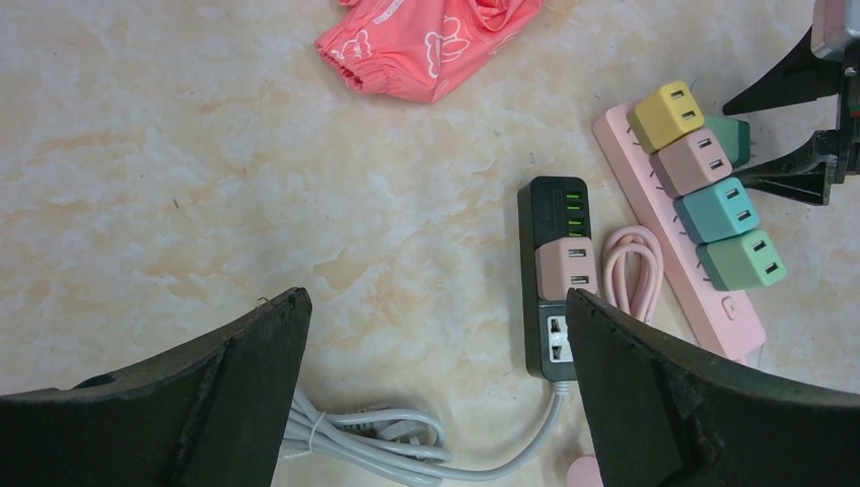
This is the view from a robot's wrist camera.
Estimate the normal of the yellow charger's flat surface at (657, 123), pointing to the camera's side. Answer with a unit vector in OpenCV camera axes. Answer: (-0.89, 0.39, -0.24)
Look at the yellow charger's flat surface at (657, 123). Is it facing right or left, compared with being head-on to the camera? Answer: left
